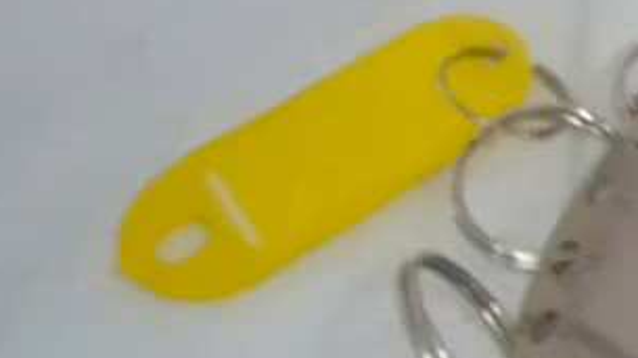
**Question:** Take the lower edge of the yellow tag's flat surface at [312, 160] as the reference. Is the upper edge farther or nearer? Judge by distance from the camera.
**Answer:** Farther.

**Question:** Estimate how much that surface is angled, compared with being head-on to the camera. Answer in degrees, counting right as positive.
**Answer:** -20

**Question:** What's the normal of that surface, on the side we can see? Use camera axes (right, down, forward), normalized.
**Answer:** x=-0.29, y=-0.51, z=-0.81

